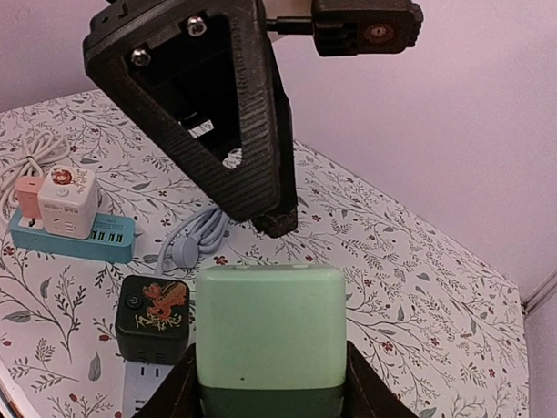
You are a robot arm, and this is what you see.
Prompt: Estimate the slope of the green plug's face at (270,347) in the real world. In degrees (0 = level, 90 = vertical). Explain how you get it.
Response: Normal (right, down, forward): (0.00, -0.10, -0.99)
Up: (0.32, -0.75, -0.58)
Result: 49°.

